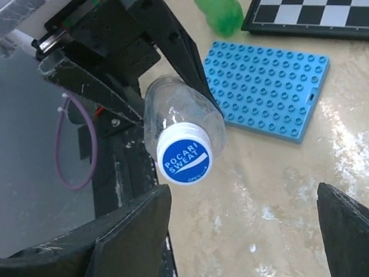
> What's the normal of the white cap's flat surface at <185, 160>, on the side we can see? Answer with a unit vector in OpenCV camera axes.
(0.02, 0.25, -0.97)
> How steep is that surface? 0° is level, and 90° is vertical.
48 degrees
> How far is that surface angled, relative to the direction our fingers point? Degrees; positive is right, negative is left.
14
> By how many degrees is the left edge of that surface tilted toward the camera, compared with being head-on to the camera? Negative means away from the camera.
2
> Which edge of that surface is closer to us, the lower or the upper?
Upper
